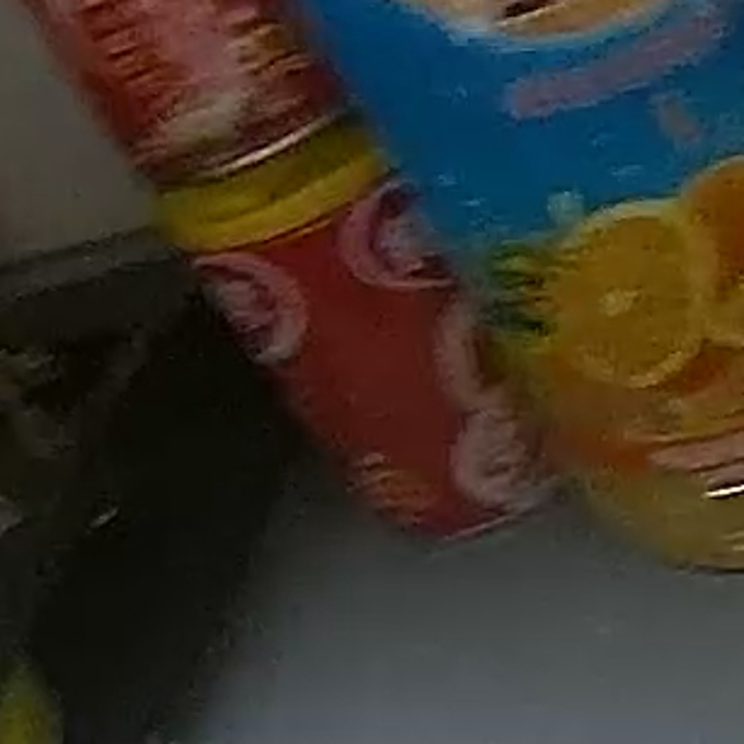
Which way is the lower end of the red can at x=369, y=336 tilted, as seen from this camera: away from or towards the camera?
away from the camera
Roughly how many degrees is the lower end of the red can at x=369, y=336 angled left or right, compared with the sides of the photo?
right by 30 degrees
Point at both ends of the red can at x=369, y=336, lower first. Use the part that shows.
x=482, y=534 and x=255, y=140
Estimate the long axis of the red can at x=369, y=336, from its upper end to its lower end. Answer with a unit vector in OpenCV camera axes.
x=0.43, y=0.75, z=0.51
